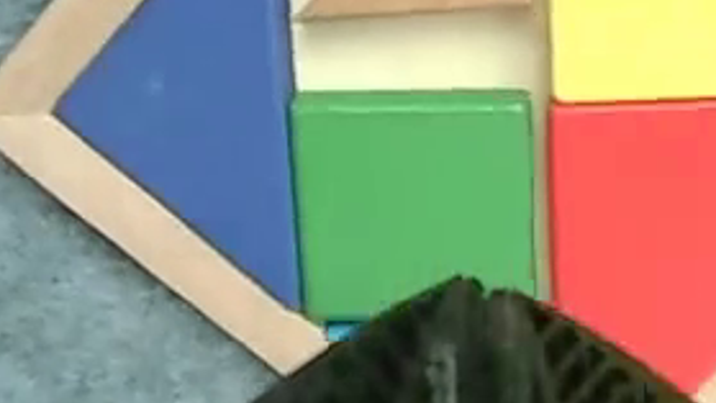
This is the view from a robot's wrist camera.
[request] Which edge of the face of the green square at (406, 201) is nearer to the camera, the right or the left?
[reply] right
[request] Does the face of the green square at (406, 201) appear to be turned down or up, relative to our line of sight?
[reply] down
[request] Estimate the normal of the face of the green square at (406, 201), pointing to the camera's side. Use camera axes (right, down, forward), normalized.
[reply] [-0.21, 0.35, -0.91]
